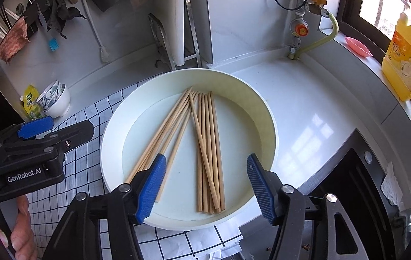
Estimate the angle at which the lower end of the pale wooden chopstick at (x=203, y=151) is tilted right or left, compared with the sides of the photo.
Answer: 14 degrees right.
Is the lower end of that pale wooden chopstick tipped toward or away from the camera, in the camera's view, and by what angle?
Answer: 31 degrees toward.
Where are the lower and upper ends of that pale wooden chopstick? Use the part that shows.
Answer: (x=218, y=208) and (x=189, y=92)
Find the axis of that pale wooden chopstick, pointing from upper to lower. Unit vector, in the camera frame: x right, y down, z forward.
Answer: [0.22, 0.80, -0.56]
